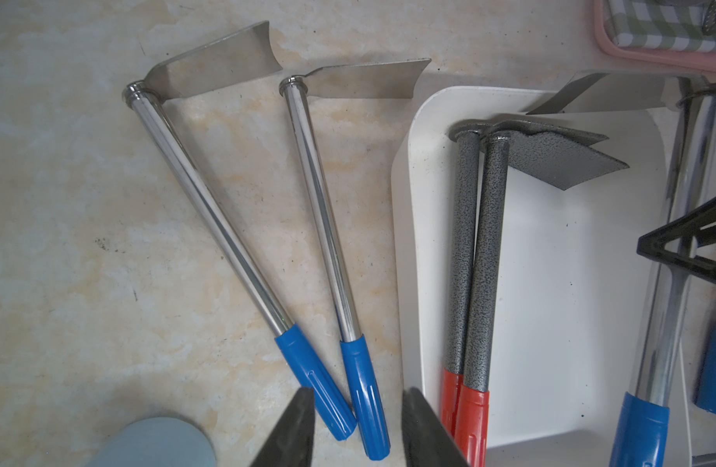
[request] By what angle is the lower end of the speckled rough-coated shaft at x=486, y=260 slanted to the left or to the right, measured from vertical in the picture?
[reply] 5° to the left
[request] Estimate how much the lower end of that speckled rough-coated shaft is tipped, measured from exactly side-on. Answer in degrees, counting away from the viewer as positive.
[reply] -7
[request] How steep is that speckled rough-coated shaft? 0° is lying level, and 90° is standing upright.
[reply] 2°
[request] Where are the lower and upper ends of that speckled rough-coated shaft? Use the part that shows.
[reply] x=474, y=389 and x=498, y=131
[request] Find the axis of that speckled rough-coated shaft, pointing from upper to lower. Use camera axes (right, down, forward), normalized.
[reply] [-0.15, 0.98, -0.13]
